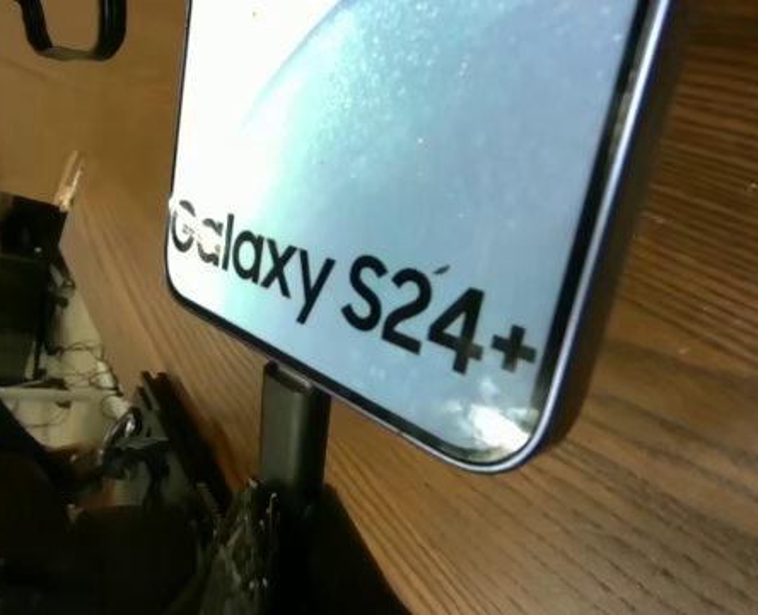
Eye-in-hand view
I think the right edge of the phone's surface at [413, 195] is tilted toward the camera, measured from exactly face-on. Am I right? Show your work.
Normal (right, down, forward): x=-0.64, y=0.06, z=-0.77
Result: Yes.

